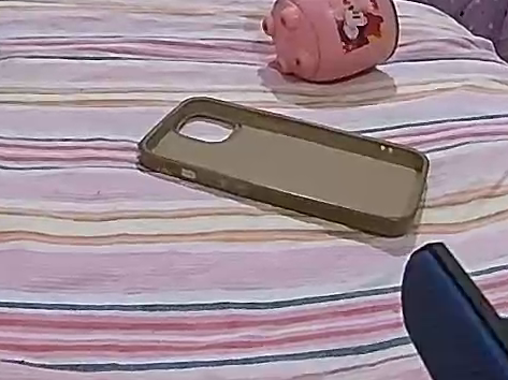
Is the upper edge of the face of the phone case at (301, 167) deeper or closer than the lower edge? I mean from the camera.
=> deeper
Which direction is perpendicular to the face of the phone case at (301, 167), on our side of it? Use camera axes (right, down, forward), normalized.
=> [0.10, -0.83, -0.55]
